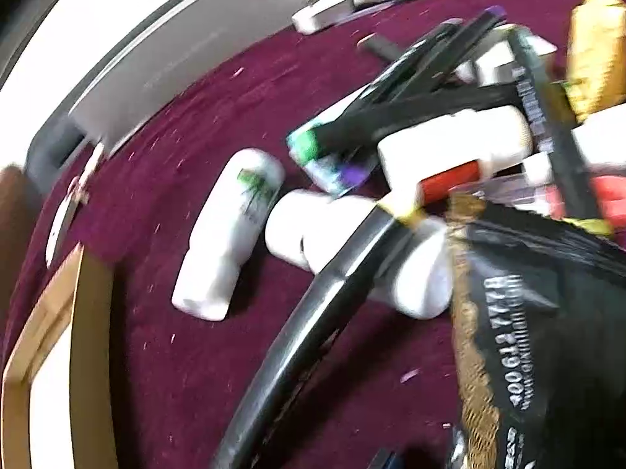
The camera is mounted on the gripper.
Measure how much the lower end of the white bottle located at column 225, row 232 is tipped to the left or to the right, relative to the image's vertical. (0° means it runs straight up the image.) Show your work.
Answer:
Ends: lower column 198, row 317; upper column 262, row 151
Result: 21° to the left
